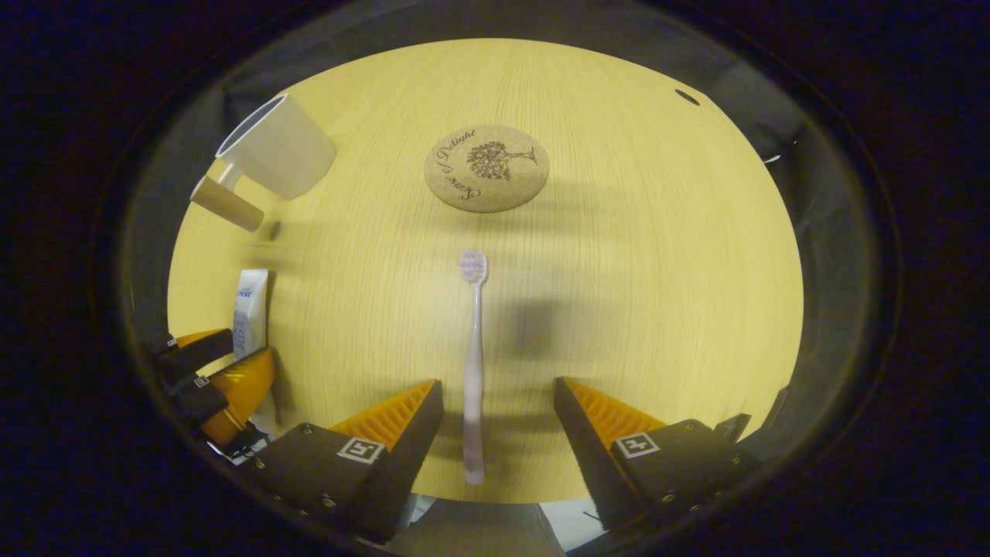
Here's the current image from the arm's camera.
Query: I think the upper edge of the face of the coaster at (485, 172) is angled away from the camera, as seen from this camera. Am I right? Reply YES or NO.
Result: YES
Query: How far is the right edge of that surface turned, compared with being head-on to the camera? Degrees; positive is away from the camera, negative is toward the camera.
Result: -7
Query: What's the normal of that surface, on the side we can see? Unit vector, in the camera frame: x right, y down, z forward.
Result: [-0.06, -0.18, -0.98]
